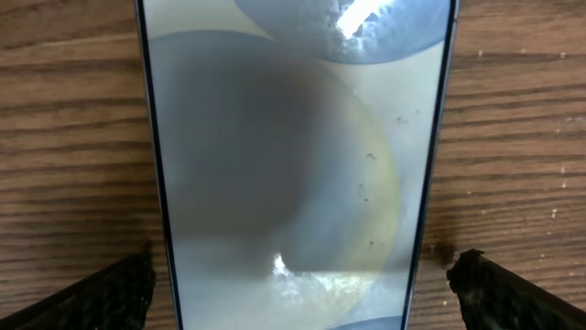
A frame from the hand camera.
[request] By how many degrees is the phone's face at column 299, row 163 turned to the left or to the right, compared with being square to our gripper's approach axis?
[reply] 2 degrees right
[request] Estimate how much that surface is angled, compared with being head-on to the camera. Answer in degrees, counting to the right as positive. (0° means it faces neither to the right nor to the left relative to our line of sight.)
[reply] 3
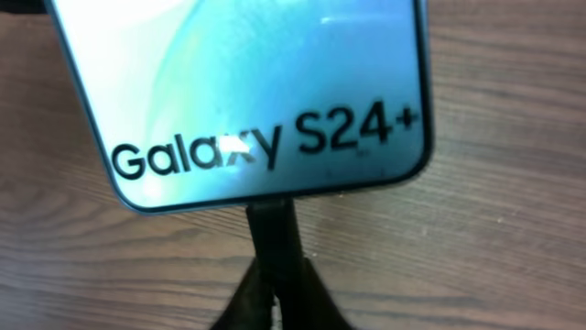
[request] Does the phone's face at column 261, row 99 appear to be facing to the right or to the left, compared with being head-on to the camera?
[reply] Left
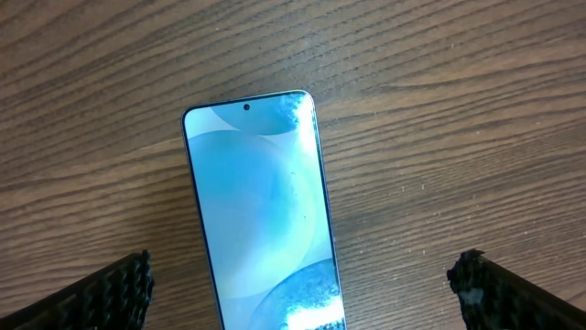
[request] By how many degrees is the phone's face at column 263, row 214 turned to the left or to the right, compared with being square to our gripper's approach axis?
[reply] 4 degrees right
